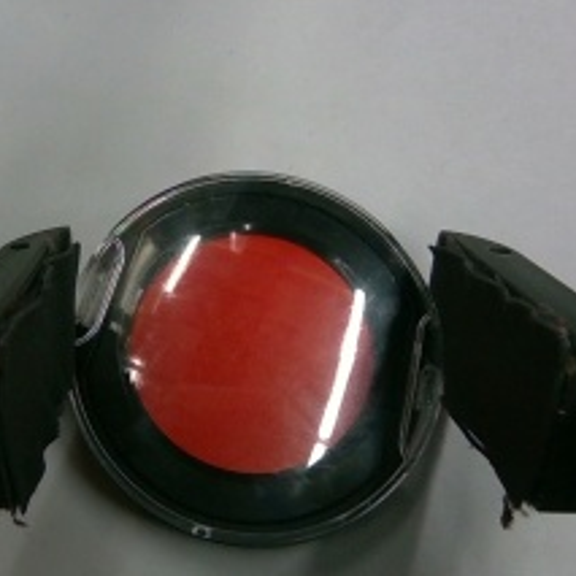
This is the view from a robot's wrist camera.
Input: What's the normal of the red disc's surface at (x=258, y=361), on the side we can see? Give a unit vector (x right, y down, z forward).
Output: x=0.19, y=-0.30, z=-0.93
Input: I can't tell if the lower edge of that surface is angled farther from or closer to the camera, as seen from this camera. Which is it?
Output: Closer.
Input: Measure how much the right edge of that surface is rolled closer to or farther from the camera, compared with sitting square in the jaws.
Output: Farther by 3 degrees.
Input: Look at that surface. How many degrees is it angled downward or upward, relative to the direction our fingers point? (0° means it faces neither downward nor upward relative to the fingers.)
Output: Up by 38 degrees.
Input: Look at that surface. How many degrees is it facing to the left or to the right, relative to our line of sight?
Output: Right by 8 degrees.
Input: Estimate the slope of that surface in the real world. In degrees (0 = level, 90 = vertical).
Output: 2 degrees.
